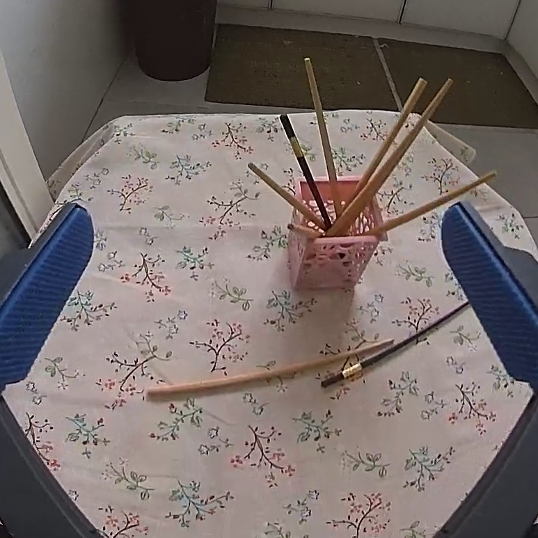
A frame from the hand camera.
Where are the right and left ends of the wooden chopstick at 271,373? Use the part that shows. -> 393,340 and 145,391
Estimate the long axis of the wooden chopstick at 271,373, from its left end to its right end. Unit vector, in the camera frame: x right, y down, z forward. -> x=0.96, y=-0.17, z=0.21
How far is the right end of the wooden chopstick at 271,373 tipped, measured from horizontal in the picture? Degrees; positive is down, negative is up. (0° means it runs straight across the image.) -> -12
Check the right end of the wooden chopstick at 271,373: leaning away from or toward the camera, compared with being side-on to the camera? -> away
